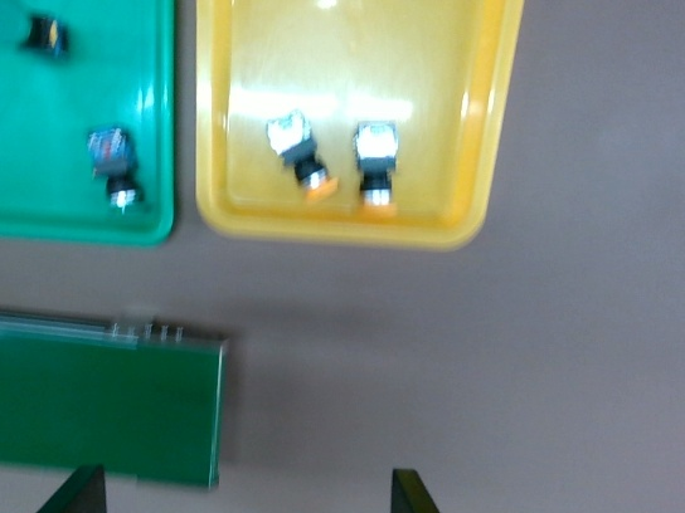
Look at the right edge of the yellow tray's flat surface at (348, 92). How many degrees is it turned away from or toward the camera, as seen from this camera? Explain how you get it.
Normal (right, down, forward): [0.08, 0.21, -0.97]
Result: 5 deg away
